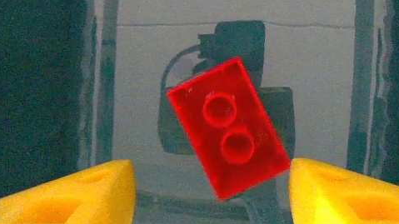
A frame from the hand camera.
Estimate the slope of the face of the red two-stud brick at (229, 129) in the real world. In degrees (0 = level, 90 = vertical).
2 degrees

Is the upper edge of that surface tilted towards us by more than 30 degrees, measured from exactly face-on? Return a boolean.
False

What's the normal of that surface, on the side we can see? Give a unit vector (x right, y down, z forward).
x=-0.11, y=0.19, z=-0.98

